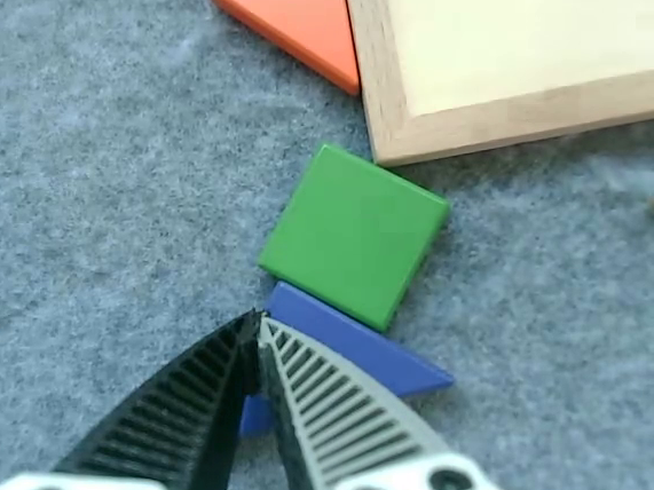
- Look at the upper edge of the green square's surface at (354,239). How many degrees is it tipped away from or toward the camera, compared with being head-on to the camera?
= 6° away from the camera
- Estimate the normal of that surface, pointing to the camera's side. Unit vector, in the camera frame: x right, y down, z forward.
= x=-0.04, y=-0.10, z=-0.99
